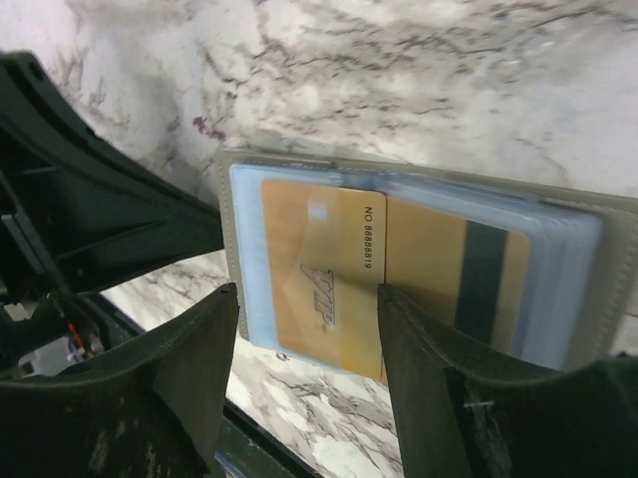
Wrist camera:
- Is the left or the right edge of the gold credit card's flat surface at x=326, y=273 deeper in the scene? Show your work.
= Normal (right, down, forward): x=-0.51, y=0.37, z=-0.77
Result: The left edge
